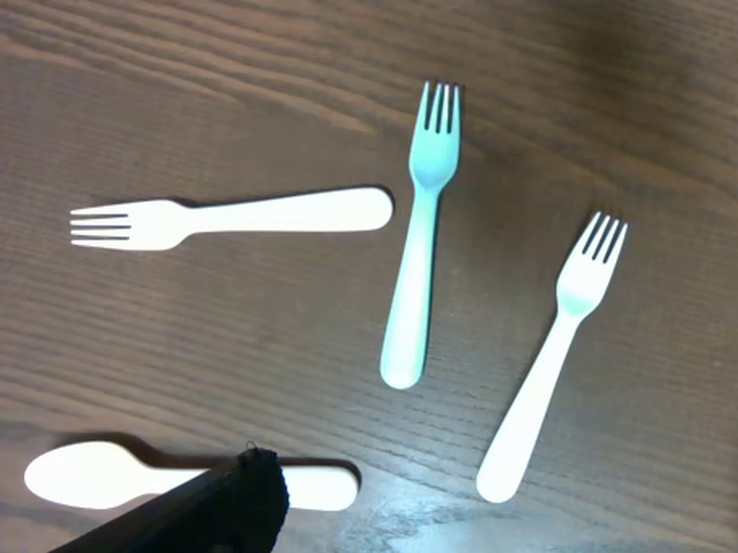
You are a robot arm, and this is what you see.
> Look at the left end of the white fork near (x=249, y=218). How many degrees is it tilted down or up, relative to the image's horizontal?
Down by 4°
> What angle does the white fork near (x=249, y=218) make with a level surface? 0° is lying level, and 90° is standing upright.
1°
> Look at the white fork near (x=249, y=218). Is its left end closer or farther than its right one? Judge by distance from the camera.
Farther
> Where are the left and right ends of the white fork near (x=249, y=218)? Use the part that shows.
(x=69, y=232) and (x=392, y=207)
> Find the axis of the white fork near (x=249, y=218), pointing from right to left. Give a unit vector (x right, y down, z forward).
(-0.96, 0.08, 0.25)
